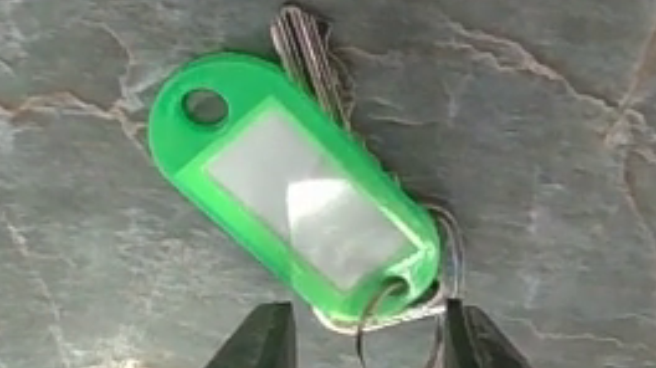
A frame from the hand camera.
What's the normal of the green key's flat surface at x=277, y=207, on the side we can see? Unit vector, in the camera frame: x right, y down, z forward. (0.03, 0.50, -0.87)
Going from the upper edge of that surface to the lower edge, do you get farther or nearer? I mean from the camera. farther
